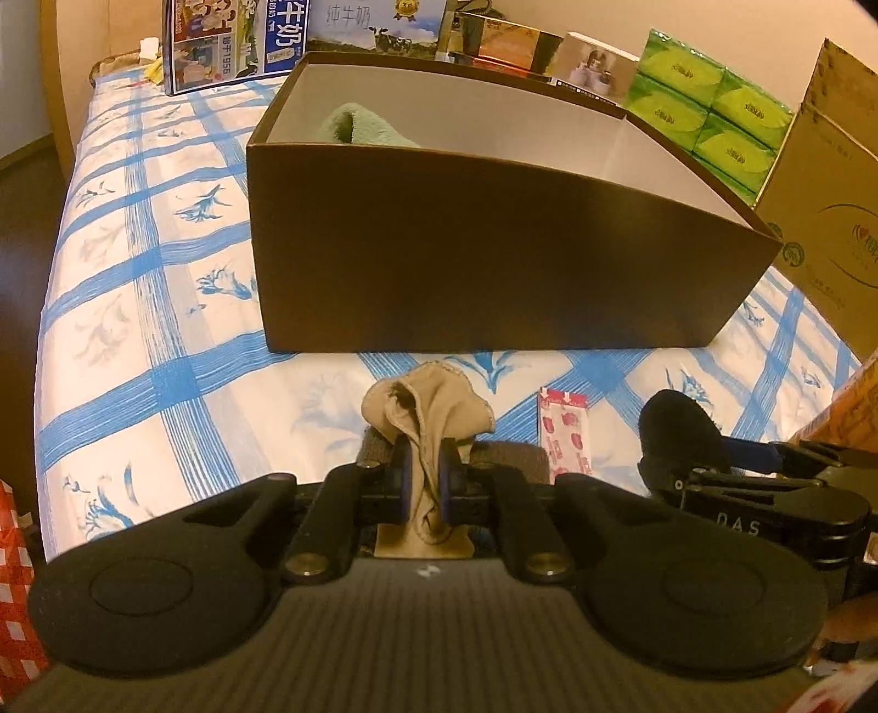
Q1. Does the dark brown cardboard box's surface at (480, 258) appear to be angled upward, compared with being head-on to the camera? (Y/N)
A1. N

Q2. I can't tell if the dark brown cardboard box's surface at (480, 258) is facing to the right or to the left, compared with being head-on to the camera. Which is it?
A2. Right.

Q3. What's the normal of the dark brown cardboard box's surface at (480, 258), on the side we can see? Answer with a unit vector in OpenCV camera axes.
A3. x=0.17, y=0.78, z=-0.60

